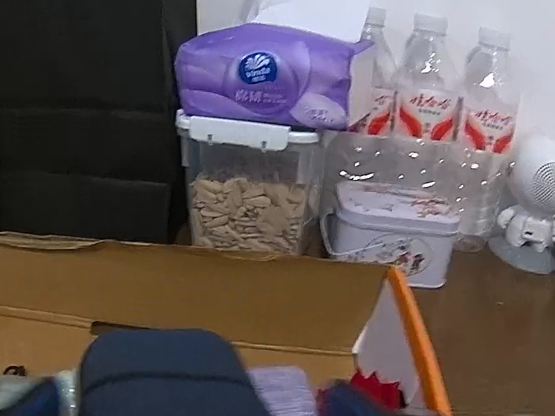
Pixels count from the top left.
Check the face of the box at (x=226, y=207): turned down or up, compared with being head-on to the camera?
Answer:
down
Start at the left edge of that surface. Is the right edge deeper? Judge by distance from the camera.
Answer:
no
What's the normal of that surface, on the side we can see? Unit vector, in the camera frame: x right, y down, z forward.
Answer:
[-0.26, 0.35, -0.90]
